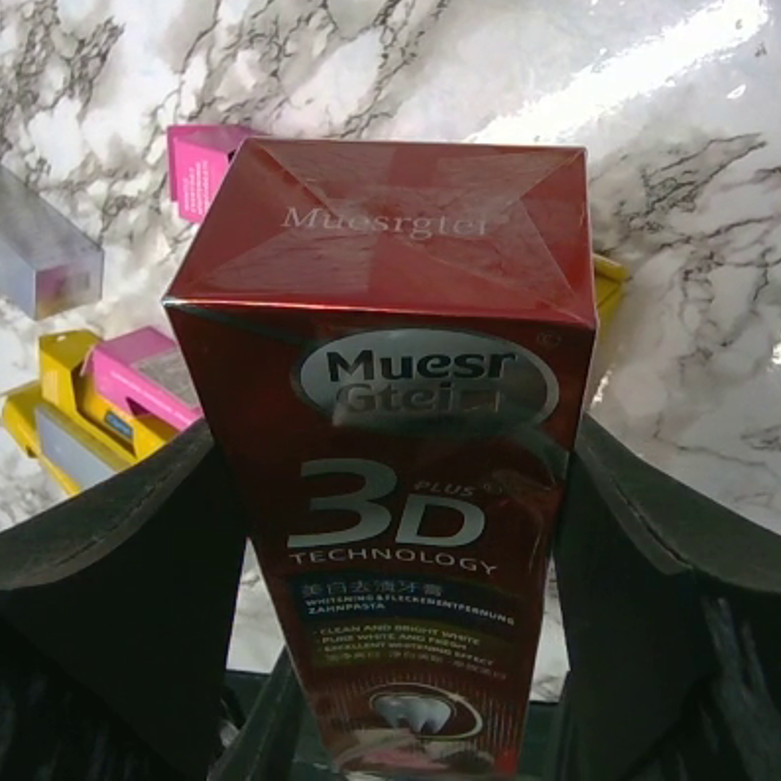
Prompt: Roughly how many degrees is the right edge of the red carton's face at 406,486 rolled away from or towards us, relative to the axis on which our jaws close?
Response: Towards us by 5 deg

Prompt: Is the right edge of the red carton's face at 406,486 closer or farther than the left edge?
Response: Closer

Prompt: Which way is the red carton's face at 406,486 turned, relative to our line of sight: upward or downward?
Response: Downward

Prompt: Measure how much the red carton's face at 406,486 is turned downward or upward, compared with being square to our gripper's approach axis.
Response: Upward by 7 deg

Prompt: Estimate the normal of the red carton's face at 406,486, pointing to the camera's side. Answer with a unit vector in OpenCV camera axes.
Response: [-0.12, 0.75, -0.65]

